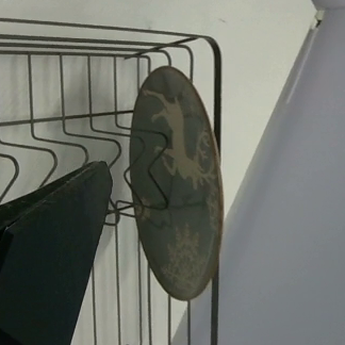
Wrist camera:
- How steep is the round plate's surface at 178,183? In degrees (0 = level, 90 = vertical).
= 75 deg.
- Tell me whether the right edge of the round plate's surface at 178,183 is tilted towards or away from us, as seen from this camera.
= Towards us.
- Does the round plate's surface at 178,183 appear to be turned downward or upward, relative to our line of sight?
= Downward.
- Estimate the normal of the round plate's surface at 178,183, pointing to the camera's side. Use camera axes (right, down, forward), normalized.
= x=-0.88, y=0.10, z=-0.46
